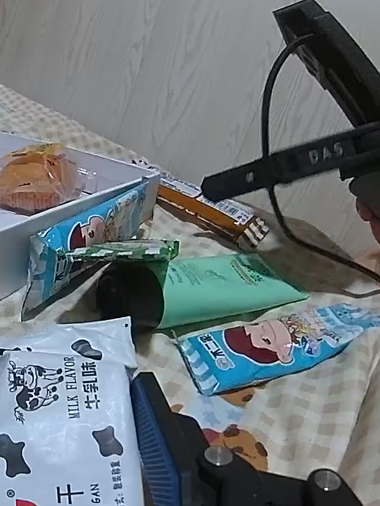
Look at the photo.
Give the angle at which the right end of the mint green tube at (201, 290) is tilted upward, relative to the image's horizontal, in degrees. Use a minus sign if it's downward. 6
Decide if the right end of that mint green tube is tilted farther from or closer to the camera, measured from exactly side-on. farther from the camera
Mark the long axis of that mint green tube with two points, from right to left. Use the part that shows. (305, 279) and (96, 300)
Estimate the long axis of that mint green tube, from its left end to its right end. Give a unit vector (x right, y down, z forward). [0.75, -0.02, 0.66]
